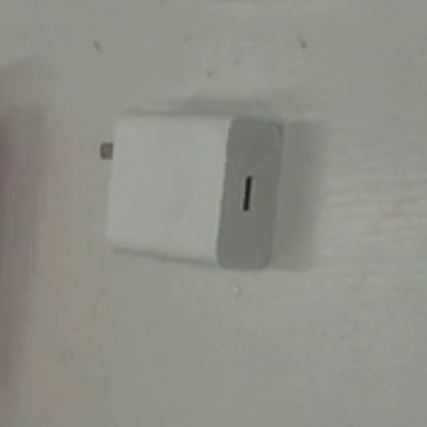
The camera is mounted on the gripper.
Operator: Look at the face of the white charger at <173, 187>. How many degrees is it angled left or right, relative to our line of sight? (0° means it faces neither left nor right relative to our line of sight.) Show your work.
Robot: Normal (right, down, forward): x=-0.64, y=-0.06, z=-0.77
Result: 42 degrees left
